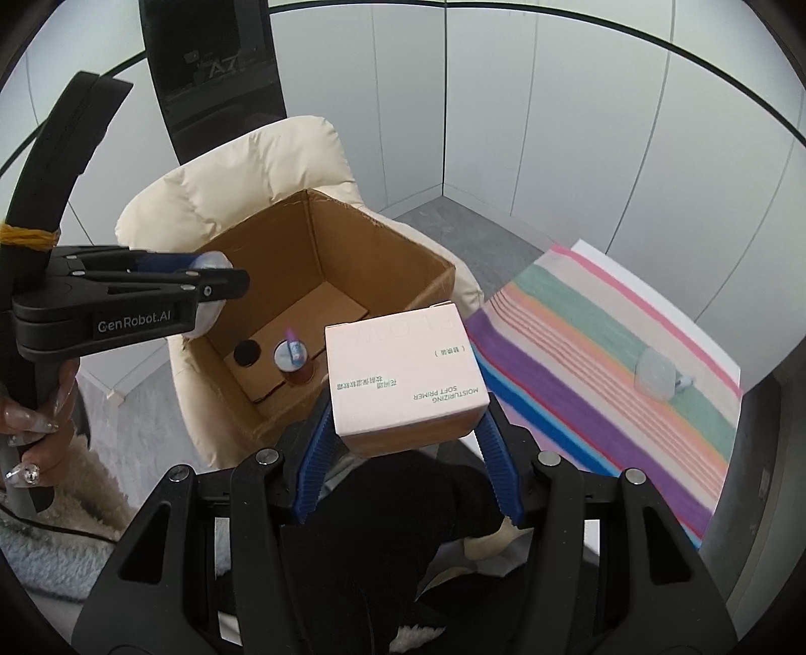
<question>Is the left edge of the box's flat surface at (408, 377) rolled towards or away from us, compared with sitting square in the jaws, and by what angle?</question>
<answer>away from us by 2 degrees</answer>
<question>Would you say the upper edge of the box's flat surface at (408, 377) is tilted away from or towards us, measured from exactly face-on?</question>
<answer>away from us</answer>
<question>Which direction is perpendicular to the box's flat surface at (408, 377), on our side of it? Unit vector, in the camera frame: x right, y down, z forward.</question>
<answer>(-0.03, -0.52, -0.85)</answer>
